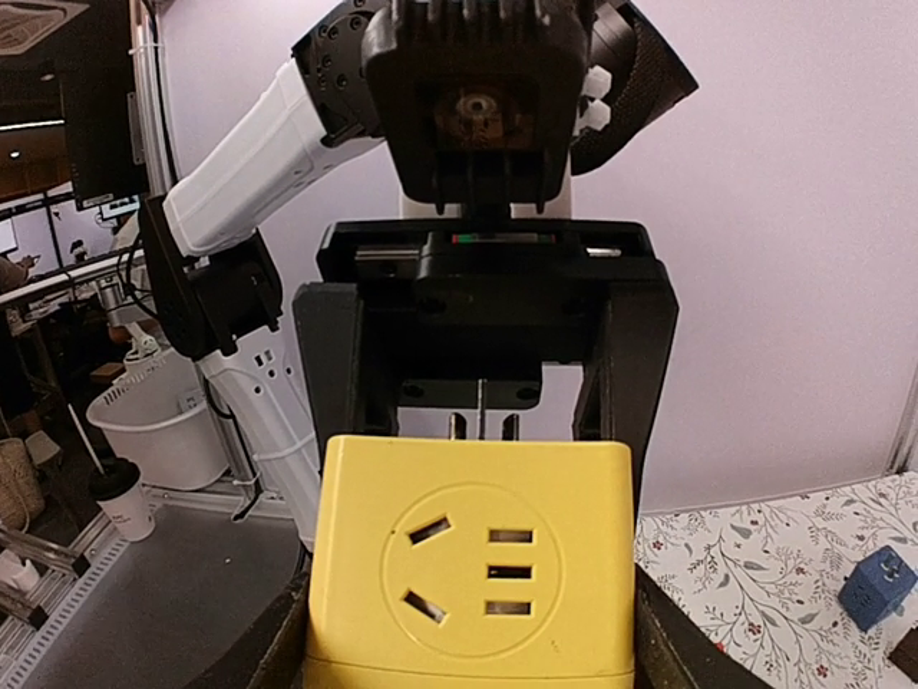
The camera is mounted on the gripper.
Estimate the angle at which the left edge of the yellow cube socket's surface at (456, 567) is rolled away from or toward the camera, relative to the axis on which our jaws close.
away from the camera by 2°
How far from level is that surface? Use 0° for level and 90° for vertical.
43°
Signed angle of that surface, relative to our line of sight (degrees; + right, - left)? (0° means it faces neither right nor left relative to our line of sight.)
-3
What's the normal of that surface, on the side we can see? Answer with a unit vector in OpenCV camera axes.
x=-0.05, y=-0.41, z=-0.91
